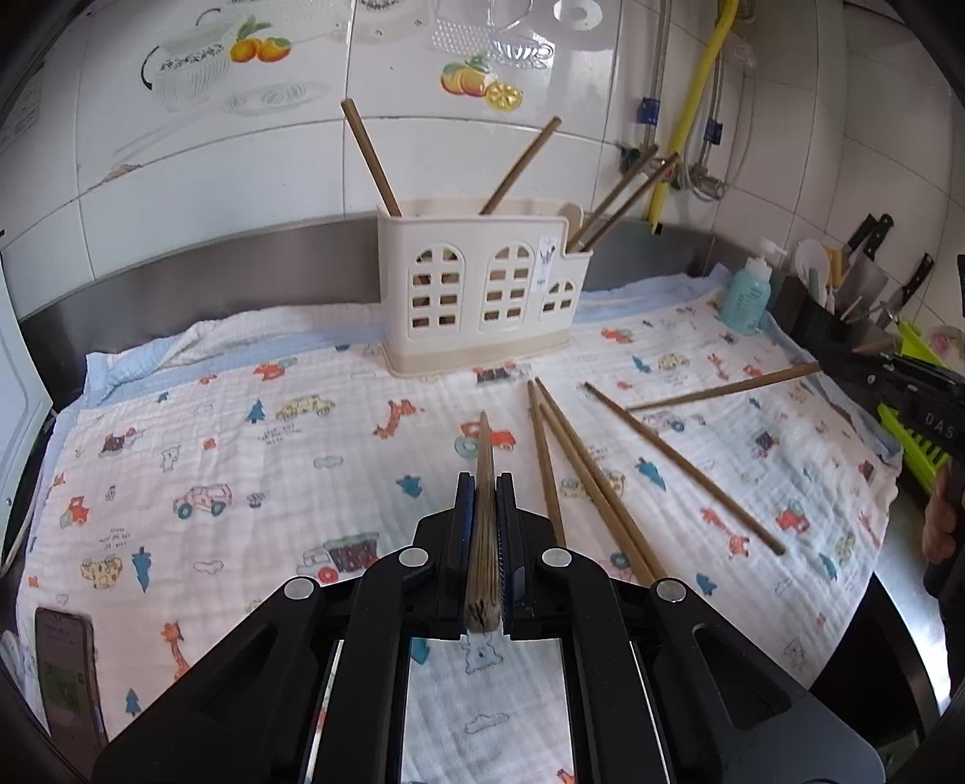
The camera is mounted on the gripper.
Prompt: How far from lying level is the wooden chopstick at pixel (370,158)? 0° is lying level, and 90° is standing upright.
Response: 60°

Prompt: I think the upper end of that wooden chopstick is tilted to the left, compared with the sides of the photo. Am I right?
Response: yes

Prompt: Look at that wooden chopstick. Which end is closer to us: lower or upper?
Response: the upper end

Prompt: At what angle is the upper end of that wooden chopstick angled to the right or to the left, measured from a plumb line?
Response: to the left by 22°

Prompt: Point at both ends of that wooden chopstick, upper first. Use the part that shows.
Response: (345,98) and (397,218)

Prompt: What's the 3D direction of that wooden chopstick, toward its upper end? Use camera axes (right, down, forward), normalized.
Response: x=-0.17, y=-0.40, z=-0.90

